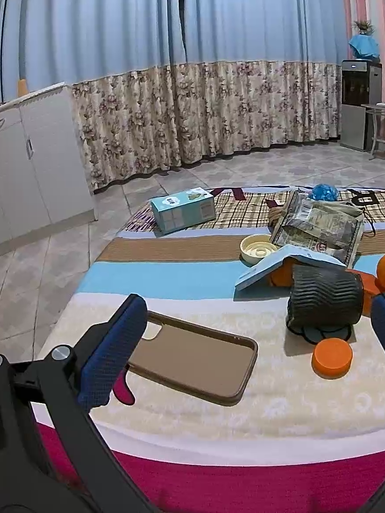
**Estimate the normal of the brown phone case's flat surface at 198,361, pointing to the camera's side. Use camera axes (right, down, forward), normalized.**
[-0.16, -0.84, -0.53]

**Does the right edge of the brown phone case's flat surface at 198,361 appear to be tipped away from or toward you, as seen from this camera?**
Toward me.

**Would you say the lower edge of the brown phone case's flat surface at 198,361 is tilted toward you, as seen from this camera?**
Yes.

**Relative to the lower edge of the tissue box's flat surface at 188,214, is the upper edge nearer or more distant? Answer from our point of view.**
Nearer.

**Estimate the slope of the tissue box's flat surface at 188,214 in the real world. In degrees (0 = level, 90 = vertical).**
84 degrees.

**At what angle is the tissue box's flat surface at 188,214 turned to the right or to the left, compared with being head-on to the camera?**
19 degrees to the right.

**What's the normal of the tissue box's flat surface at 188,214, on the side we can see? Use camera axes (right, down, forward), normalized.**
[0.33, 0.40, -0.86]

